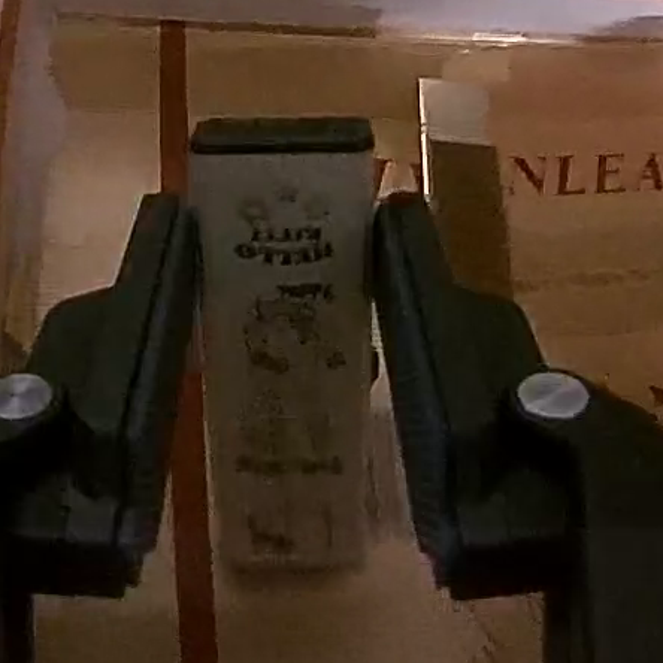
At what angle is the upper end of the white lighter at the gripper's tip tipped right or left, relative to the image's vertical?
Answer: 2 degrees left.
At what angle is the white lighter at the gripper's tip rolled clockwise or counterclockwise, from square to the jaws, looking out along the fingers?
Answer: 2 degrees counterclockwise.
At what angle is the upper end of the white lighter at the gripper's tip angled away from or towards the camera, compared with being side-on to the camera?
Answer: 29 degrees towards the camera.
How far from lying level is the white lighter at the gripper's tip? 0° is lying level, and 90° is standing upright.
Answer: 47 degrees.
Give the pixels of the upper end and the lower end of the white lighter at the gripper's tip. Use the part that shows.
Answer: (279, 117) and (292, 569)
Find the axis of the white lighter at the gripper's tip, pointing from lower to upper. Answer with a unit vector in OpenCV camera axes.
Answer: x=-0.01, y=-0.90, z=-0.44
